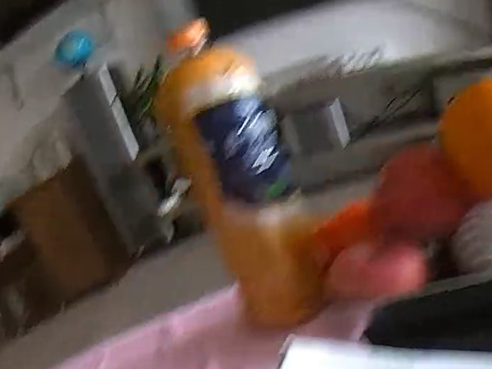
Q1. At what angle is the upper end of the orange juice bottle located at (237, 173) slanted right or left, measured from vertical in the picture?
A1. left by 22 degrees

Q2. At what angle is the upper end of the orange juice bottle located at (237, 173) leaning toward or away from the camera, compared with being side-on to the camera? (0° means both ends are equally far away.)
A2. toward by 8 degrees

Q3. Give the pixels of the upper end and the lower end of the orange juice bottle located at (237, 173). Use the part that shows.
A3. (181, 27) and (299, 322)

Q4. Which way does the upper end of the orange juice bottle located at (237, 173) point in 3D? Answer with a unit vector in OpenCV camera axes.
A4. (-0.39, -0.91, -0.15)

